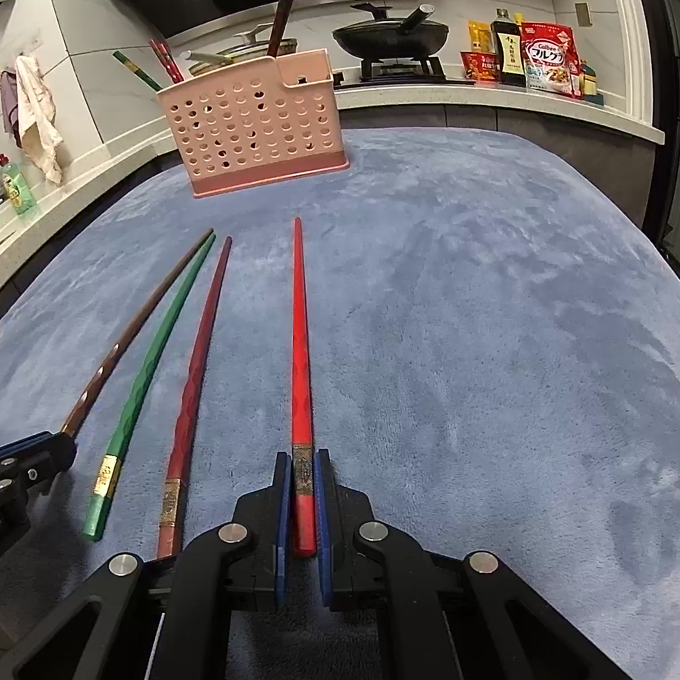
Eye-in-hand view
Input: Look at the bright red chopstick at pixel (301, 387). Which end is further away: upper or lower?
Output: the upper end
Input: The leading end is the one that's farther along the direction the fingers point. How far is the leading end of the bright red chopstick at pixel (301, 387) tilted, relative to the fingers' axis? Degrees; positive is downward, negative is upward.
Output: -33
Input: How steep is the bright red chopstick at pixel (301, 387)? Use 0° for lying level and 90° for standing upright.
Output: 2°
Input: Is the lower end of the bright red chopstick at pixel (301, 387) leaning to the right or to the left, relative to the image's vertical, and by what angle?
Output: to the right by 1°
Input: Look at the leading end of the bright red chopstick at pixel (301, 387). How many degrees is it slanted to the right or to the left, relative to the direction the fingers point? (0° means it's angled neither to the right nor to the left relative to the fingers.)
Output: to the left by 2°
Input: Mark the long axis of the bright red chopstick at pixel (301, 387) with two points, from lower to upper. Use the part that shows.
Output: (305, 557) and (297, 217)
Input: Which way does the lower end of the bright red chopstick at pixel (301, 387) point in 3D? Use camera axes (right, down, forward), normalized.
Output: (0.10, 0.66, -0.74)
